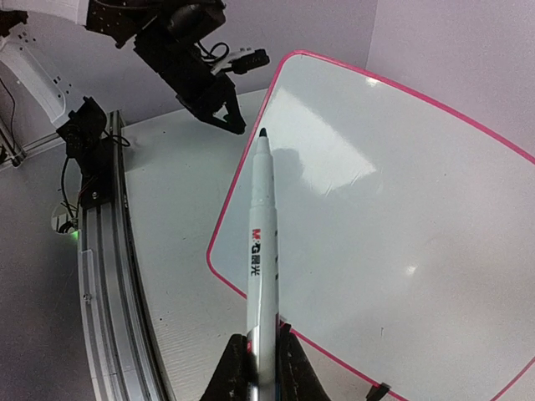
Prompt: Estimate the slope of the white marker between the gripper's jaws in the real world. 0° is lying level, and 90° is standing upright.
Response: 17°

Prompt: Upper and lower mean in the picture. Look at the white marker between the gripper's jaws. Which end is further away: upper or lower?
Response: upper

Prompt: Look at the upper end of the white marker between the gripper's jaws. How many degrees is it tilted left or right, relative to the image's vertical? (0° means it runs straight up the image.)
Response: 1° right

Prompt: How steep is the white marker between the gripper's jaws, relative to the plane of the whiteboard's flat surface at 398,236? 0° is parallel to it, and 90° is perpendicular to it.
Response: 27°

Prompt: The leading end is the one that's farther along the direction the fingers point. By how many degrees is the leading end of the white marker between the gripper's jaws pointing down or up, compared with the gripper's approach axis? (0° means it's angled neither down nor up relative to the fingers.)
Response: 41° up

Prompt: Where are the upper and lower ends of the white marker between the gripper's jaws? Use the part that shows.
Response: 264,129 and 260,400

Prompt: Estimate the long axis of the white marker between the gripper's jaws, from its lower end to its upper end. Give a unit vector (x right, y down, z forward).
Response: x=0.01, y=-0.92, z=0.39

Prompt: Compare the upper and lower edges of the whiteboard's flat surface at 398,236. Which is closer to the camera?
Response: upper

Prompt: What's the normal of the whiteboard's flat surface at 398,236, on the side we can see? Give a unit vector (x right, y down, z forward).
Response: x=-0.49, y=0.13, z=-0.86

